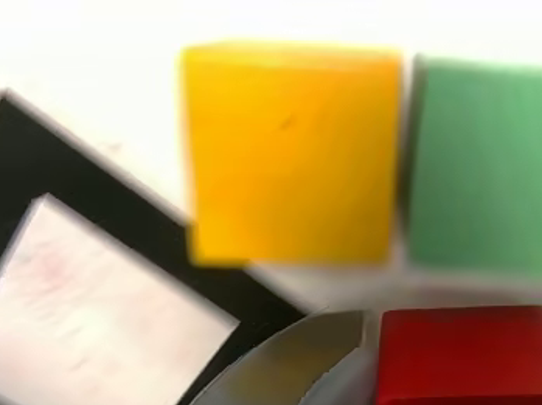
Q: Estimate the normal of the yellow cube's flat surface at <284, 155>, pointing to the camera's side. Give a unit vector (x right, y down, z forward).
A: (-0.11, 0.22, -0.97)
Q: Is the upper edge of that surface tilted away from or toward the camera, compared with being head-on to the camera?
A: Toward
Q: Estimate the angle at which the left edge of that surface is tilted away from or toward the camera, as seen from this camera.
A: Away by 5 degrees
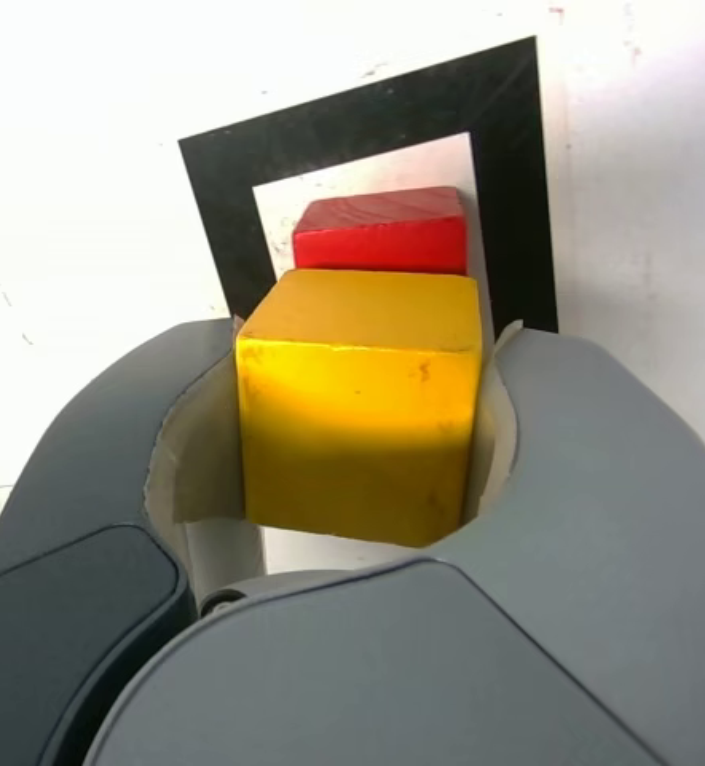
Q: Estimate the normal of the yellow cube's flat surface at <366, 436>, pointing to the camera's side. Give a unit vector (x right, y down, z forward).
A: (-0.11, 0.32, -0.94)
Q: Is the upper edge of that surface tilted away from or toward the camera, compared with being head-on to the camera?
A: Toward
